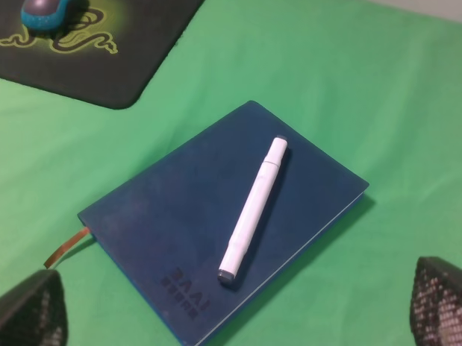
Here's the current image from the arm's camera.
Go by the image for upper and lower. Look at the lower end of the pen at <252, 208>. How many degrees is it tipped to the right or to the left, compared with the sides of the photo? 23° left
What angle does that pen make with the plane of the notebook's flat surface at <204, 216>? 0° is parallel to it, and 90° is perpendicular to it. 2°
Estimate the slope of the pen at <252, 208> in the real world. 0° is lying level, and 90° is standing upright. 2°
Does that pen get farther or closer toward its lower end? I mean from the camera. closer
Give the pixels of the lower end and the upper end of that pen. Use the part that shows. <222, 283> and <283, 136>
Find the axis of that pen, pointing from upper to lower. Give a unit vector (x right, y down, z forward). (-0.36, 0.76, -0.53)
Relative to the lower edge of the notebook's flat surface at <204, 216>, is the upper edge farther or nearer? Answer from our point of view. farther
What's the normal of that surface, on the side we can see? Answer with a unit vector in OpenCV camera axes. (0.00, -0.59, -0.80)
